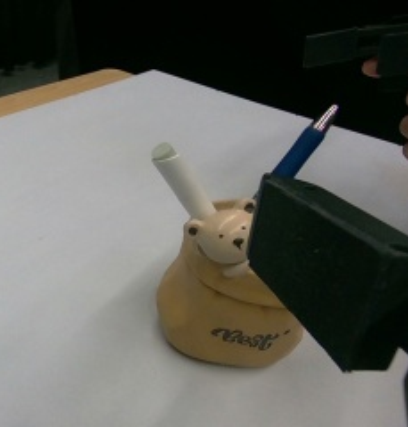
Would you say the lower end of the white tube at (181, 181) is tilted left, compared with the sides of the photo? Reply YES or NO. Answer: NO
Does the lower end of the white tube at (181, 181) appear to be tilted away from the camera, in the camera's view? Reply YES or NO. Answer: YES
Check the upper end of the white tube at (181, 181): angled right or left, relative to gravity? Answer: left
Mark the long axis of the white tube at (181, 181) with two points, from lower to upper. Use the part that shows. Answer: (206, 217) and (157, 145)
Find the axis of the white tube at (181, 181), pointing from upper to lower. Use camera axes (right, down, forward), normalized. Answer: x=0.41, y=0.62, z=0.67
